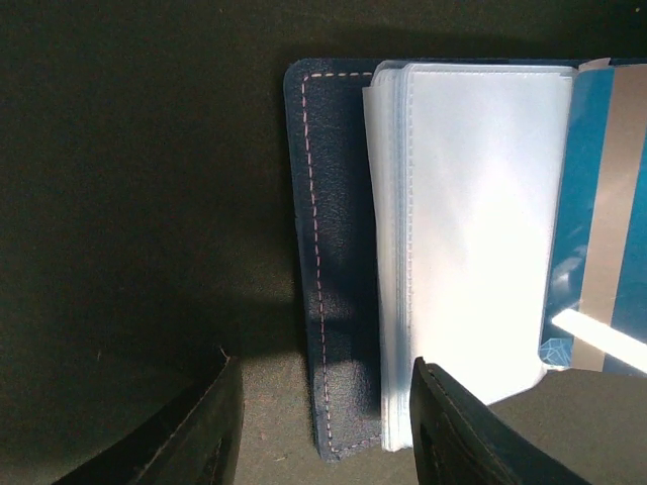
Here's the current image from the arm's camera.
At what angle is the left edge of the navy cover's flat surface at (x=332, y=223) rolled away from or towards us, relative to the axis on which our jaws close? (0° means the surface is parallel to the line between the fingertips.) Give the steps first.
Normal (right, down, forward): x=0.34, y=0.23, z=-0.91
Line between the fingertips: x=1.00, y=0.00, z=-0.02
Result: 21 deg towards

